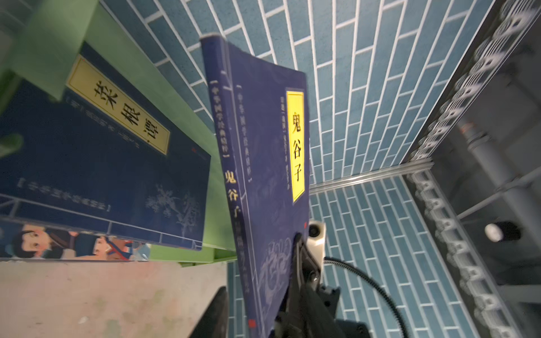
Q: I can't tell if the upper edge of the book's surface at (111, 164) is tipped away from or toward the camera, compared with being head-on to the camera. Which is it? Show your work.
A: Normal (right, down, forward): x=0.96, y=-0.23, z=-0.16
Result: Away
